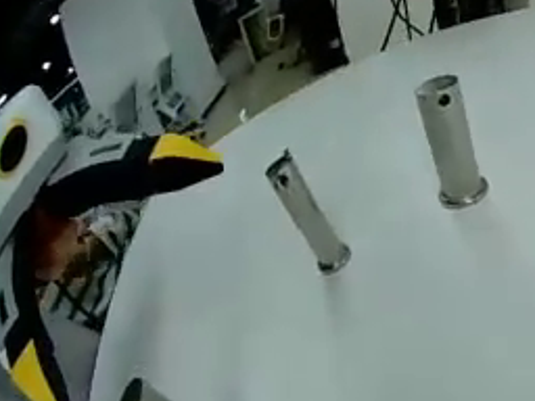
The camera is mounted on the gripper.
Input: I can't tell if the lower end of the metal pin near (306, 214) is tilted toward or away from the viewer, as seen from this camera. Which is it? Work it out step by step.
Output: Ends: lower (341, 267); upper (273, 159)
Axis, upper to lower (right, down, forward): x=0.54, y=0.73, z=0.42
Result: away
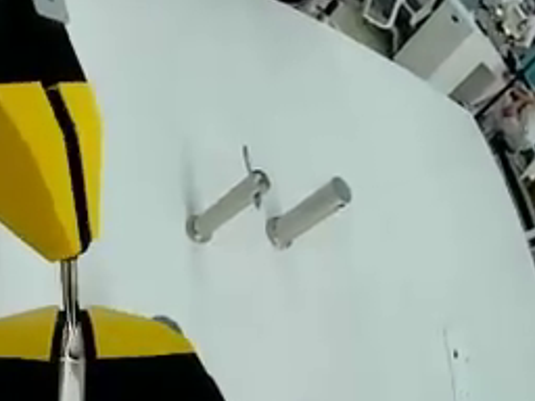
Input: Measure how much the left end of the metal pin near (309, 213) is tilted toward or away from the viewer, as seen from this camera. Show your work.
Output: Ends: left (270, 238); right (348, 185)
Axis, right to left (right, down, forward): x=-0.66, y=0.46, z=0.59
Result: 33° away
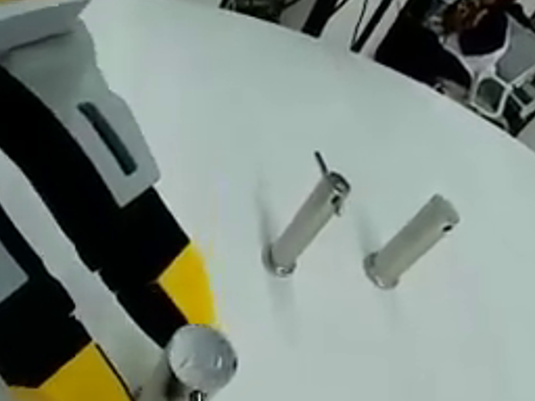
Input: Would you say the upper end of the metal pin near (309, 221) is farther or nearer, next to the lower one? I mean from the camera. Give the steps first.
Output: Ends: upper (346, 173); lower (271, 269)
Axis, lower to upper (right, down, forward): x=0.42, y=-0.66, z=-0.62
Result: nearer
